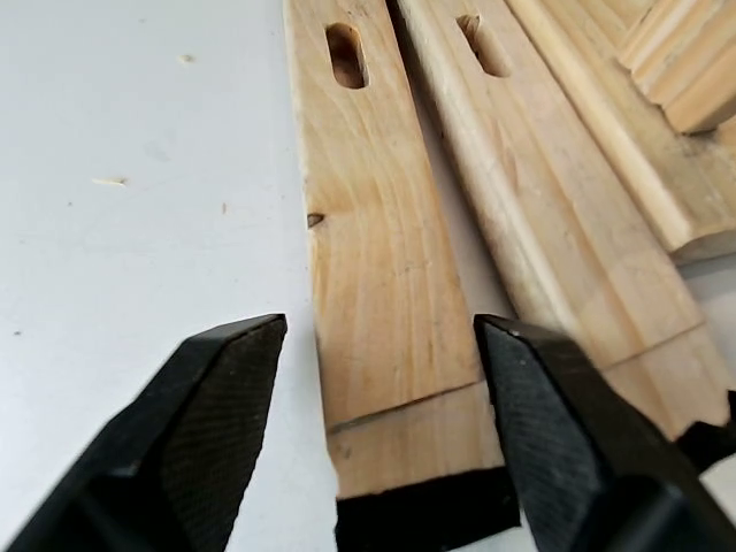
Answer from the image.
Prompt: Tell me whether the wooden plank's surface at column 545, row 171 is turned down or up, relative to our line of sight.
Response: up

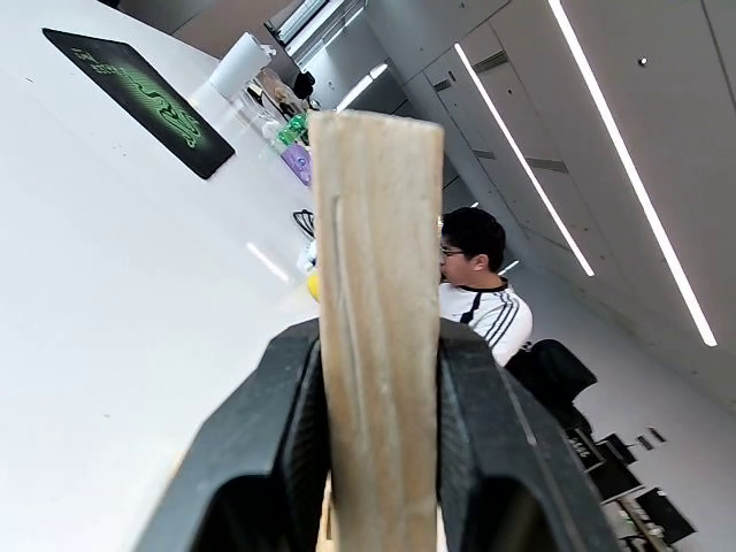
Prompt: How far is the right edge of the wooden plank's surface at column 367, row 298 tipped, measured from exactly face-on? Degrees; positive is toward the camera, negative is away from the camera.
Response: 0

